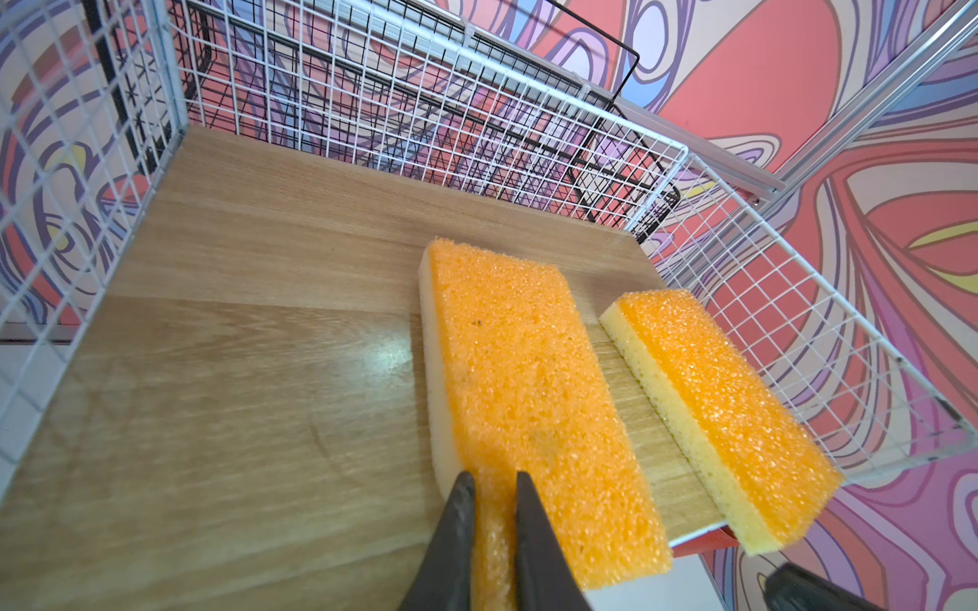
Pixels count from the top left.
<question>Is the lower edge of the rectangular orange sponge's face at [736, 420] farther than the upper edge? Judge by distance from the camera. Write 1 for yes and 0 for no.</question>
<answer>0</answer>
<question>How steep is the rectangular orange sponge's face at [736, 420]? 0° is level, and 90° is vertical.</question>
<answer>4°.</answer>
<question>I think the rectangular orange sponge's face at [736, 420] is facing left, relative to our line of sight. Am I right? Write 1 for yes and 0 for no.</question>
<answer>0</answer>
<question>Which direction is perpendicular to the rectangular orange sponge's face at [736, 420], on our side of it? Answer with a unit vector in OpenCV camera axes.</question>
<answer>(0.33, -0.62, -0.71)</answer>
